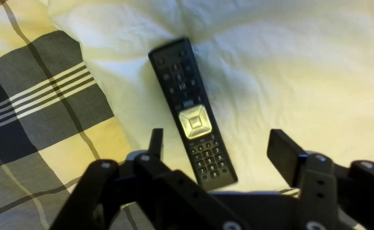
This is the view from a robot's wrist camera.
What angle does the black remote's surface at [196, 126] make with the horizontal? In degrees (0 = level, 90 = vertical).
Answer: 2°
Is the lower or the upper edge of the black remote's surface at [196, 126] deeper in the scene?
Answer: Lower
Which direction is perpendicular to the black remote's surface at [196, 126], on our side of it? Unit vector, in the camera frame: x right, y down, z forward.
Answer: (-0.01, 0.30, -0.95)
